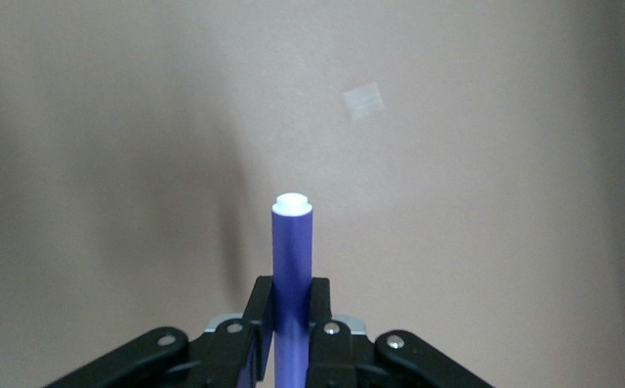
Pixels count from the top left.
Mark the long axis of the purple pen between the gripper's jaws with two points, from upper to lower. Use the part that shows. <292, 193> and <291, 387>
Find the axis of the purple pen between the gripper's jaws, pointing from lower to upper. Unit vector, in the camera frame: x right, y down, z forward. x=0.02, y=-0.95, z=-0.31
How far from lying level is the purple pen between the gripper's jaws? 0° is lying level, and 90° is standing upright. 7°.
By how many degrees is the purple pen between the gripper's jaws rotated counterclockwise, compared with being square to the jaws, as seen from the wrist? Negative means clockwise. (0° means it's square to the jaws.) -2
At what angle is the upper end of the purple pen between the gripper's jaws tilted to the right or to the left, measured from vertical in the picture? 0°.
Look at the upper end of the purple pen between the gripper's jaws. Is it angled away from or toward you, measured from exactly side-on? Toward.
